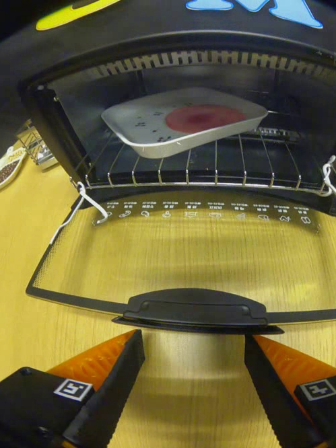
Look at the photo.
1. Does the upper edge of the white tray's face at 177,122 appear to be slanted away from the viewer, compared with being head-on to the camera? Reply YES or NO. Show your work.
Normal (right, down, forward): (-0.12, -0.54, -0.83)
Result: YES
